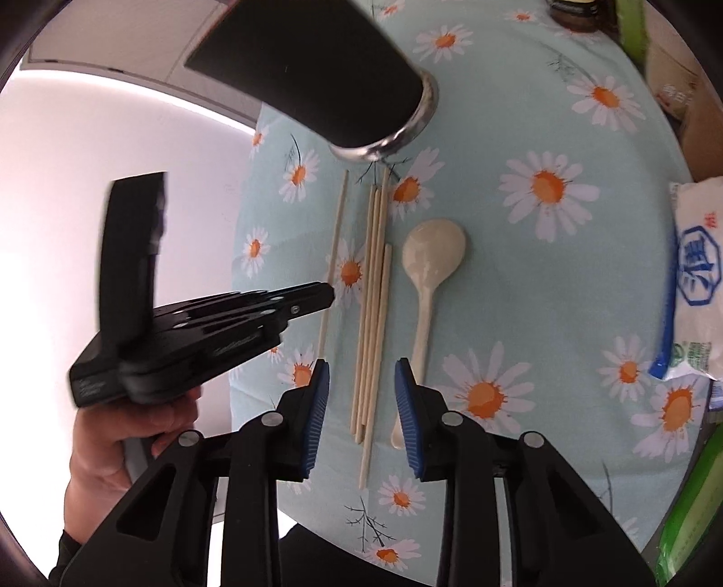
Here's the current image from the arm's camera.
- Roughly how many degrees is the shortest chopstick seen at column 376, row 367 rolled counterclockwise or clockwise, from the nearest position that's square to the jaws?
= clockwise by 6°
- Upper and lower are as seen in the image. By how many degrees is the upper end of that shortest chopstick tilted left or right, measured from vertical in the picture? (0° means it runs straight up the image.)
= right by 6°
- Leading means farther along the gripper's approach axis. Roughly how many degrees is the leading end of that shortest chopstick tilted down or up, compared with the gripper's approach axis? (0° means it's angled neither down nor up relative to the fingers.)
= up by 74°
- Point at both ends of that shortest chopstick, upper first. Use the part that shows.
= column 388, row 244 and column 361, row 489
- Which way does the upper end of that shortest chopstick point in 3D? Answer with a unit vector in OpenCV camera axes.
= [0.10, -0.99, 0.04]
